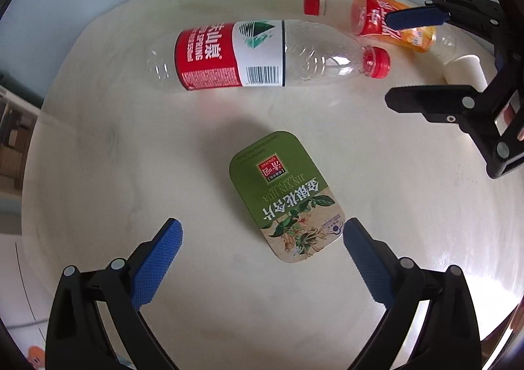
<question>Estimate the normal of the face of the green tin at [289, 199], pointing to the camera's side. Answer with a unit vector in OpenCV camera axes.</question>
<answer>[-0.12, -0.19, -0.98]</answer>
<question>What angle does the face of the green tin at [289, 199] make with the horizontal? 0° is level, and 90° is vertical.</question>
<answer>2°</answer>
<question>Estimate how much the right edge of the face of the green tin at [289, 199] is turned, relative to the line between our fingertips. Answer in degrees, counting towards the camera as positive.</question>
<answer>7</answer>
